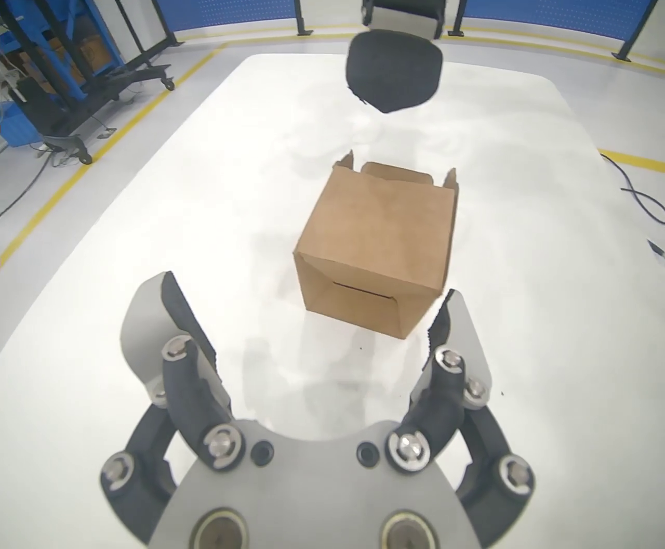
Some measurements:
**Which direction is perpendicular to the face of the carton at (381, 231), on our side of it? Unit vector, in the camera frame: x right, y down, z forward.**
(0.00, -0.52, -0.86)

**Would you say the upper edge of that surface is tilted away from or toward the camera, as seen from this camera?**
away

